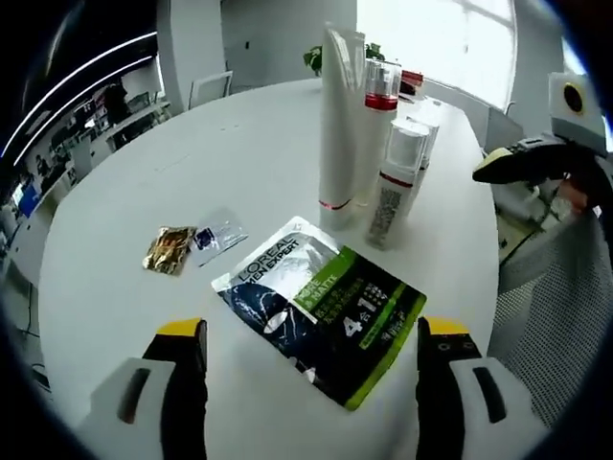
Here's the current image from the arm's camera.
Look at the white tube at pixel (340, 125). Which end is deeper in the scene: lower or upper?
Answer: Lower.
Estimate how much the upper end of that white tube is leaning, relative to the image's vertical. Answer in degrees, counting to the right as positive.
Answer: 3
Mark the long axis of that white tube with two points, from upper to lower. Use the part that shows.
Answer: (342, 24) and (333, 228)
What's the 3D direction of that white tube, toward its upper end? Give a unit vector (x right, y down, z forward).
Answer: (-0.05, -0.64, -0.76)
